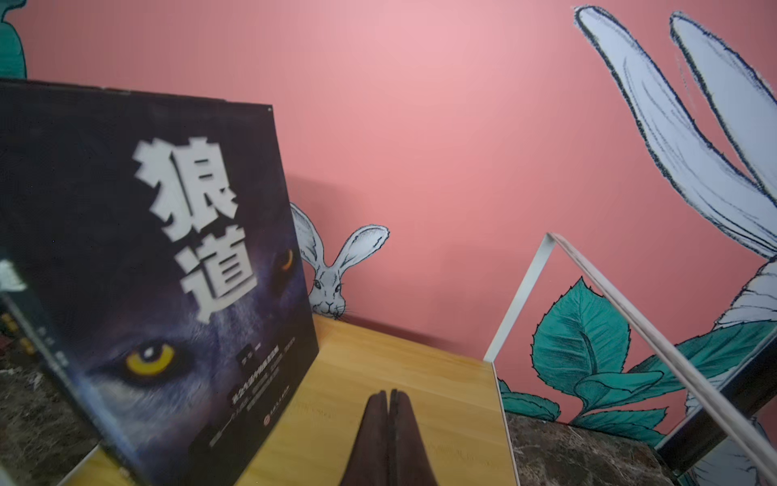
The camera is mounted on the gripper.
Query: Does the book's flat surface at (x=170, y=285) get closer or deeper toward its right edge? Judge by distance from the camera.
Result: Deeper
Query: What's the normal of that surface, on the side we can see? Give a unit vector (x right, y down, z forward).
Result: (0.96, 0.00, -0.28)
